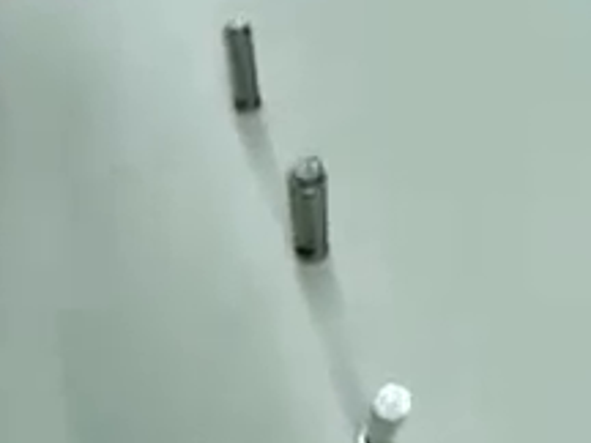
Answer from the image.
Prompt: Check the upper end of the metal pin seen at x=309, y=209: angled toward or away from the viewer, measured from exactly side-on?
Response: toward the viewer

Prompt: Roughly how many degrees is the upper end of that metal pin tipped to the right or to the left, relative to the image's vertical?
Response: to the left by 3°

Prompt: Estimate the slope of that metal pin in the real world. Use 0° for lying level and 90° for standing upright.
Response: 89°

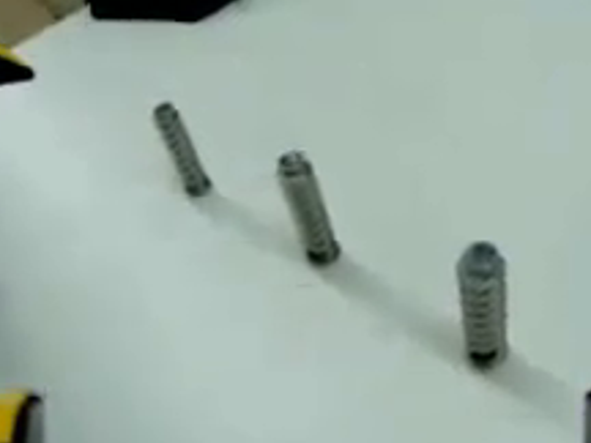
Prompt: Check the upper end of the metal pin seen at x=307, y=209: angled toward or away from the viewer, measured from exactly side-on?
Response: toward the viewer

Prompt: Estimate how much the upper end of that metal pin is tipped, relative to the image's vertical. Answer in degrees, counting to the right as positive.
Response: -18

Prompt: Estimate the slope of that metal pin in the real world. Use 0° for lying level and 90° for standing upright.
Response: 89°

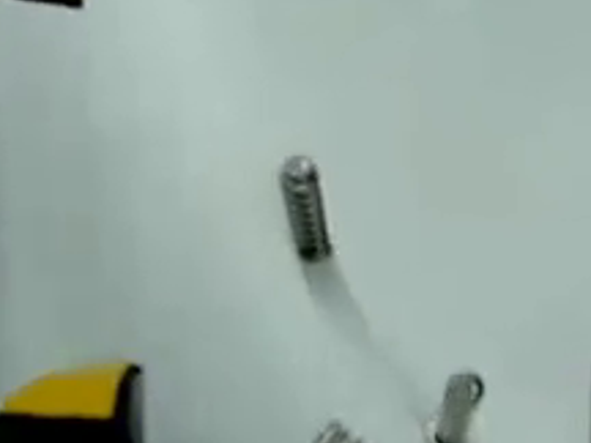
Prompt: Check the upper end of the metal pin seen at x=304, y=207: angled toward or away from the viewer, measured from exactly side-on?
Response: toward the viewer

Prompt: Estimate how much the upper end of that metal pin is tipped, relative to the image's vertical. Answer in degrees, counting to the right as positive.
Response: -12

